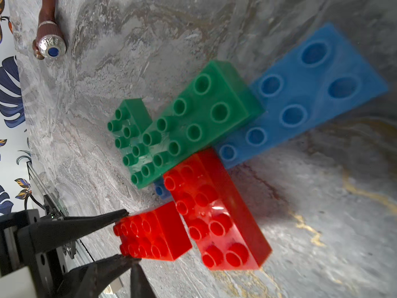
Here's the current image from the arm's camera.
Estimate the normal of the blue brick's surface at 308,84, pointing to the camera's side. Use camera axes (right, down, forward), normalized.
[-0.48, 0.26, -0.84]
